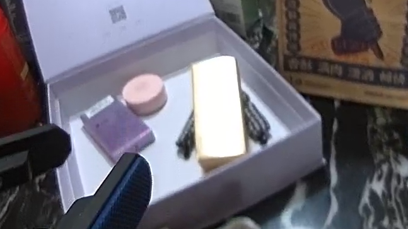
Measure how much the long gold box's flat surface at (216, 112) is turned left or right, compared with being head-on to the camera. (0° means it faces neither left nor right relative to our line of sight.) Left by 13°
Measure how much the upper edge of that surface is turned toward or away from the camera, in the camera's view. Away by 27°
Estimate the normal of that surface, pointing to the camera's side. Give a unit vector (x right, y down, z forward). (-0.23, -0.45, -0.86)
